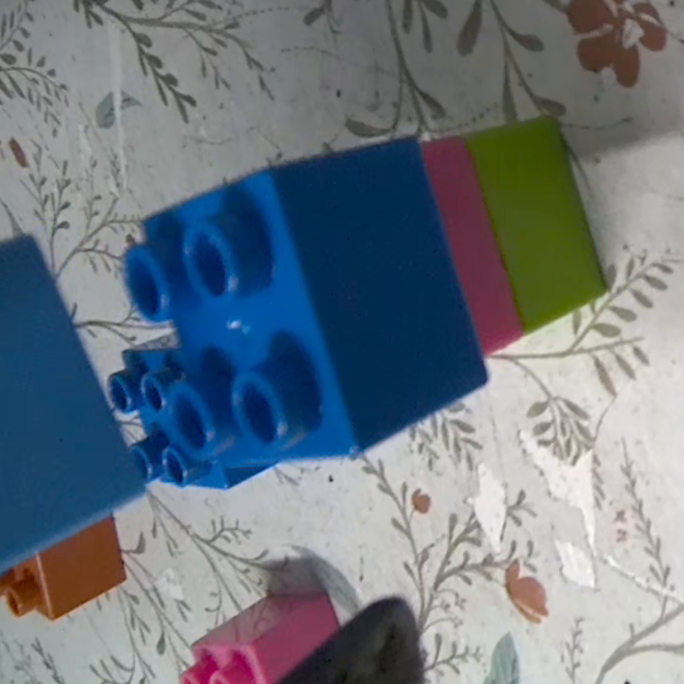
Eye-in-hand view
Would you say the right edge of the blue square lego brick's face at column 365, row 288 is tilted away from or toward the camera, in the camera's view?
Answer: Away.
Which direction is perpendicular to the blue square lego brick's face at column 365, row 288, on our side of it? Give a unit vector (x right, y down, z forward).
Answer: (0.47, -0.05, -0.88)
